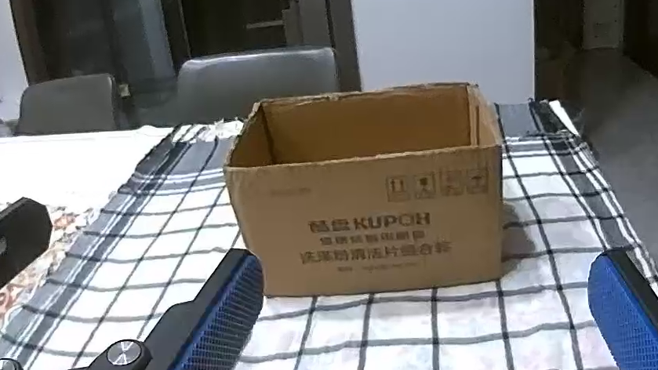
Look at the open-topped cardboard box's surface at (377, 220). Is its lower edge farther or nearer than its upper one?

farther

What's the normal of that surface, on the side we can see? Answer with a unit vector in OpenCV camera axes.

x=-0.11, y=0.55, z=-0.83

